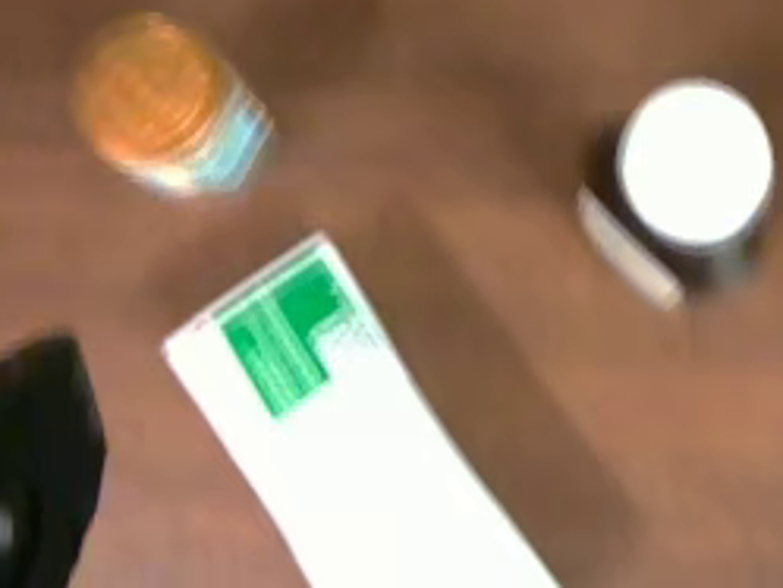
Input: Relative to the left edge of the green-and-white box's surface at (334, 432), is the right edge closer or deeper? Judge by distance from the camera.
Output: Closer.
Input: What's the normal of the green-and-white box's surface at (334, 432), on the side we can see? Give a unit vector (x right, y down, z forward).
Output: [-0.13, -0.10, -0.99]
